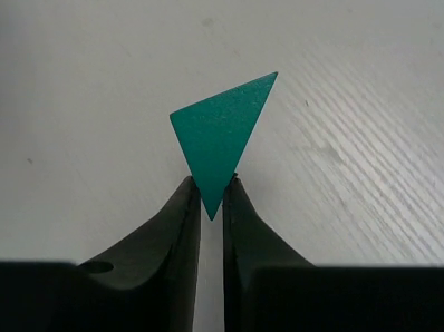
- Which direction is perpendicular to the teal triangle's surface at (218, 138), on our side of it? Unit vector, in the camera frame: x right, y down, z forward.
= x=-0.23, y=0.07, z=-0.97
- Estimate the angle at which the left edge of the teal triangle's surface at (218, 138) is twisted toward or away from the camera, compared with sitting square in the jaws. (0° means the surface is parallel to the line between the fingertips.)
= away by 12°
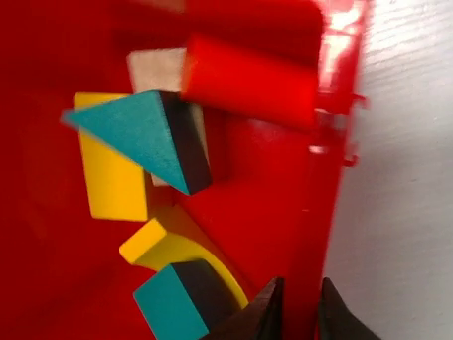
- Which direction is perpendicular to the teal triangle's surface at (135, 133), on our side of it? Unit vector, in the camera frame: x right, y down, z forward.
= x=-0.37, y=0.14, z=-0.92
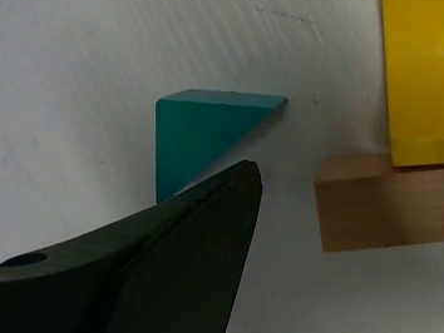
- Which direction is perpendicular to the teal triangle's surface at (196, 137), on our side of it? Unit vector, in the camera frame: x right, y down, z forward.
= x=-0.31, y=0.25, z=-0.92
